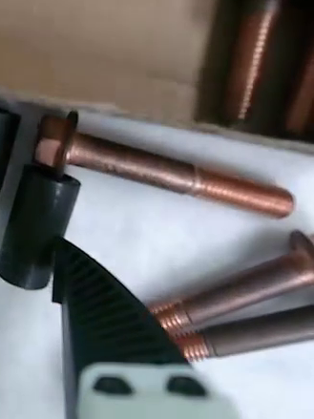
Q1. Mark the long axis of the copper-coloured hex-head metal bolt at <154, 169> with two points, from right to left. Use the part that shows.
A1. <293, 208> and <36, 137>

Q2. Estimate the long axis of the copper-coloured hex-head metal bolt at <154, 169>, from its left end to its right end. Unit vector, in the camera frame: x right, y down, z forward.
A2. x=0.91, y=0.26, z=0.31

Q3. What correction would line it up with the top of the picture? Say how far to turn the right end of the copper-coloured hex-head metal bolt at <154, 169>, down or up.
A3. Turn it up by 15°.

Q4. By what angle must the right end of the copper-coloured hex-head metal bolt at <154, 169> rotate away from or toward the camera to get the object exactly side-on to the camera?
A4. Turn it toward the camera by 18°.

